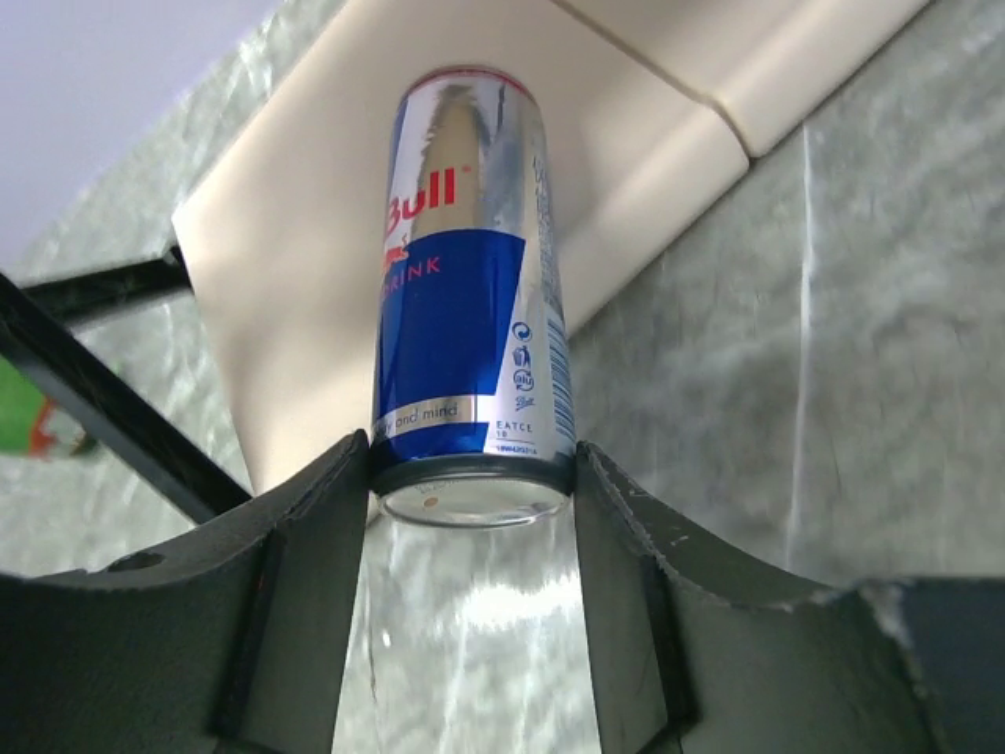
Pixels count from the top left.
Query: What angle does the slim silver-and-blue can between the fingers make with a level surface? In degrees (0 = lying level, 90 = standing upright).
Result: 6 degrees
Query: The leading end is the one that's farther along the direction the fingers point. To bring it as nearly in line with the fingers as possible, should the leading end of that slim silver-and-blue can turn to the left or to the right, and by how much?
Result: Turn it 1 degree to the right
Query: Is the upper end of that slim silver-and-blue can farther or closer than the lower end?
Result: Farther
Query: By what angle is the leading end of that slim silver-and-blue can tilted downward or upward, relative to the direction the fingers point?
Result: 13 degrees upward
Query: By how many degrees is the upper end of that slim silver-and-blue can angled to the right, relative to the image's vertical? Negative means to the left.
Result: 1
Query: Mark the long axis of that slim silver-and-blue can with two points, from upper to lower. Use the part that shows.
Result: (478, 65) and (471, 527)
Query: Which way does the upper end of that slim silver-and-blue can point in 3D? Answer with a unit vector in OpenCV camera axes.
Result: (-0.01, -0.90, 0.45)
